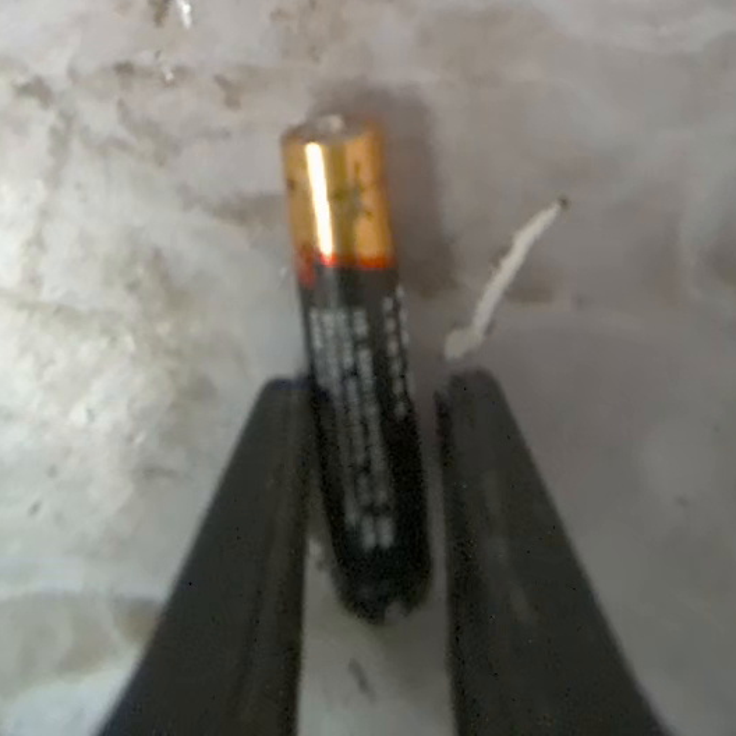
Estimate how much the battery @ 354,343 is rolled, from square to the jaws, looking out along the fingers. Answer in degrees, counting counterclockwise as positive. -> 8
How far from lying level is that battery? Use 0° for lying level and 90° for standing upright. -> 1 degree
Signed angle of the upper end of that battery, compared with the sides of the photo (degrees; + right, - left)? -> -7
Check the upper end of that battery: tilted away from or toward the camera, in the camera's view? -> toward
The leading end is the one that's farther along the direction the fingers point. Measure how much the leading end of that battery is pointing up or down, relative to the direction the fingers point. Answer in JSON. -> {"direction": "up", "degrees": 61}
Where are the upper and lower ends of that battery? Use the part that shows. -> 327,114 and 387,618
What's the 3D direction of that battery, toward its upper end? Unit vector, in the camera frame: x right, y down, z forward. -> [-0.13, -0.91, -0.39]
